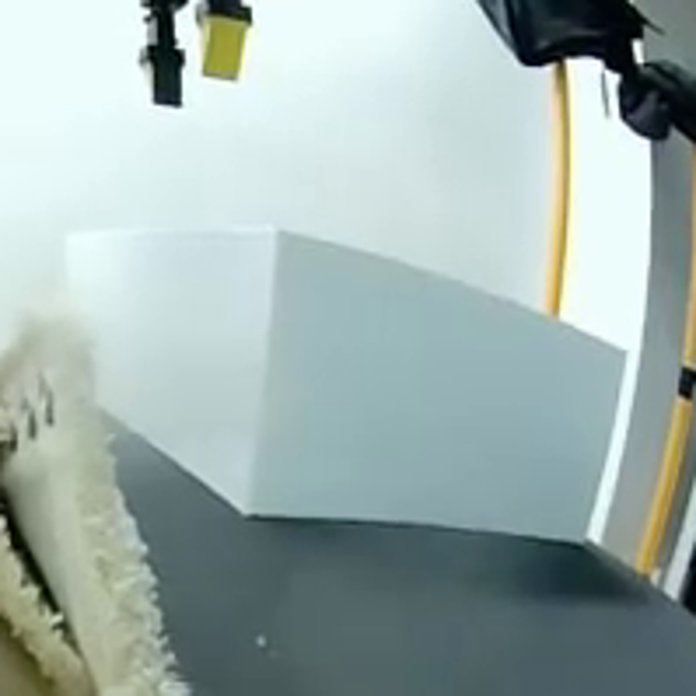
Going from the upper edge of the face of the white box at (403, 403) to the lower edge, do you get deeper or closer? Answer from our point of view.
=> Deeper
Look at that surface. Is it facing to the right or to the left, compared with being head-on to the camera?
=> Right
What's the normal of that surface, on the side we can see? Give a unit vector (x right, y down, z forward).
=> [0.56, 0.16, -0.81]
